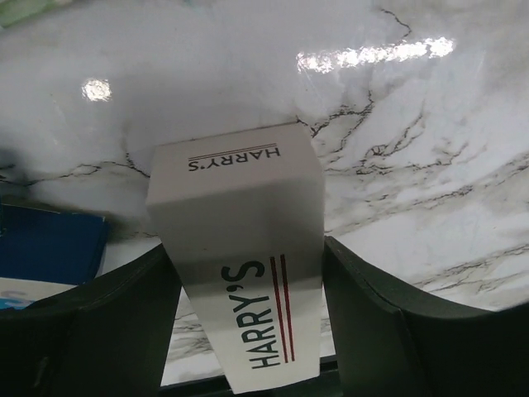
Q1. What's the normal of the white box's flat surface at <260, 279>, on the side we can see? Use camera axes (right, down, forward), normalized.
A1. [0.15, 0.62, -0.77]

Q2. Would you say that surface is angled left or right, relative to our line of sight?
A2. Right

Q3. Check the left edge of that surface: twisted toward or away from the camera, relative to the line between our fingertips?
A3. Toward

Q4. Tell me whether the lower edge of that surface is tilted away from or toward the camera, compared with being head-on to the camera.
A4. Away

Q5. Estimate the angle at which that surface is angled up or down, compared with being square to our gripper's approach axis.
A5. Up by 10 deg

